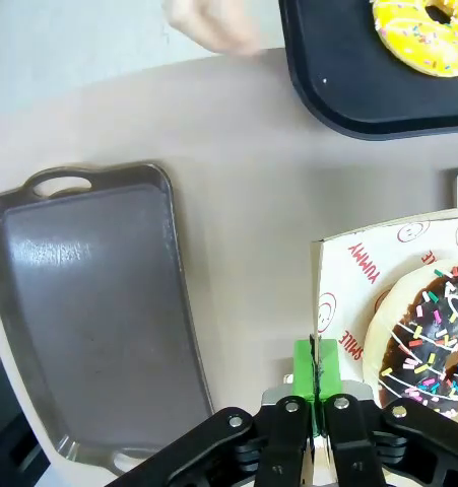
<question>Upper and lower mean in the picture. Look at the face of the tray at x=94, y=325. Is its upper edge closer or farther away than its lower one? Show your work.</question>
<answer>Normal (right, down, forward): x=-0.19, y=0.18, z=-0.97
Result: Closer</answer>
